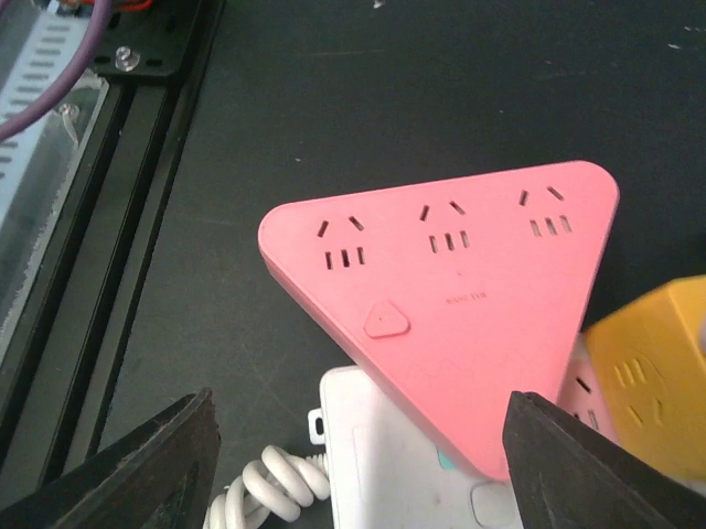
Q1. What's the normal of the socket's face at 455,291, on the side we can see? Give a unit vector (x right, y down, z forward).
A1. [-0.01, -0.37, -0.93]

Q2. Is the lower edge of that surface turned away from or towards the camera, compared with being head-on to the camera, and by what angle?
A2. 19 degrees towards

